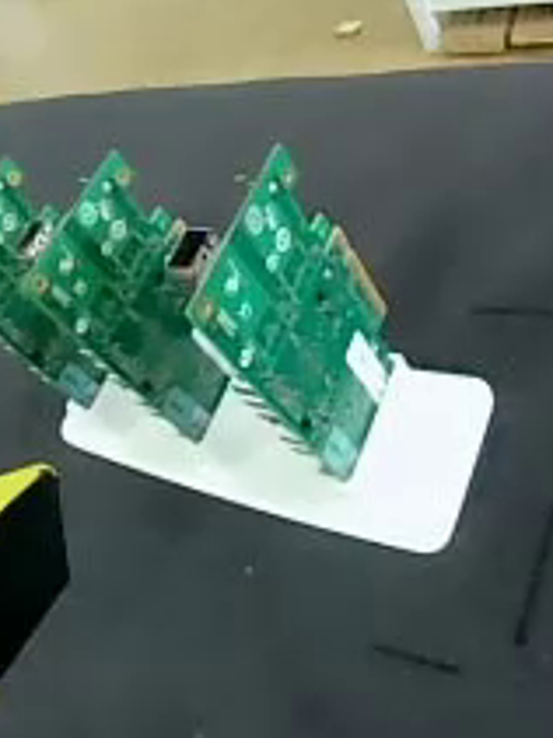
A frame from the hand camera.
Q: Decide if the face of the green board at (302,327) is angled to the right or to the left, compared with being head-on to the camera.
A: Right
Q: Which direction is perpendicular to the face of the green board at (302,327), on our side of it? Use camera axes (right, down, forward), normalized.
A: x=0.82, y=0.17, z=-0.55
